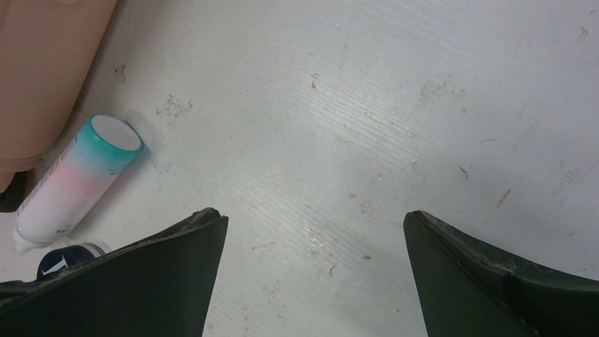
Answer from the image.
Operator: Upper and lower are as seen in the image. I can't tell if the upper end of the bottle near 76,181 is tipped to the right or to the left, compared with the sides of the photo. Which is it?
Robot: right
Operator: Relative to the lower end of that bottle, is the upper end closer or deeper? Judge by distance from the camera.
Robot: closer
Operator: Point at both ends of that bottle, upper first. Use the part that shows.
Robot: 122,120 and 21,252
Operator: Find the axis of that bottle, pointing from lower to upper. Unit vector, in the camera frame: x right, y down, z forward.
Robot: (0.68, -0.68, -0.26)
